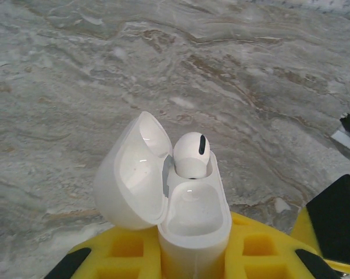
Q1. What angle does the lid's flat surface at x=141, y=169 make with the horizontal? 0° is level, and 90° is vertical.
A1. 37°

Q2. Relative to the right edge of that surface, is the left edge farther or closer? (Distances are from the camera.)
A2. closer

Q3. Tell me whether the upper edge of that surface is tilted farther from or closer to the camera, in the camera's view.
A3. farther

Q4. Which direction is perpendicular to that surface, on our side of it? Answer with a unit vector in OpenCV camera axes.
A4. [0.75, -0.46, -0.48]

